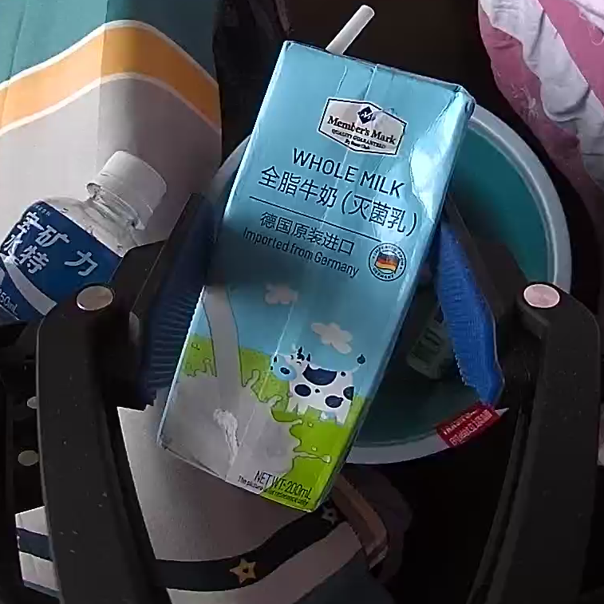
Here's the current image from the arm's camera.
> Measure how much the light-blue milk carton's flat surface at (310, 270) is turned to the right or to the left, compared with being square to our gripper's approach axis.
To the left by 10°.
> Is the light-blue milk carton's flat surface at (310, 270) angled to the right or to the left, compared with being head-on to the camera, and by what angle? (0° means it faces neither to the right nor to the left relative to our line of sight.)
To the left by 10°.
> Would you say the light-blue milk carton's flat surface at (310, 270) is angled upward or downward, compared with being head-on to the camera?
Downward.
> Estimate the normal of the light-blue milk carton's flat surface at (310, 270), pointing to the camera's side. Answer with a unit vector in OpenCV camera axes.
[-0.19, 0.29, -0.94]
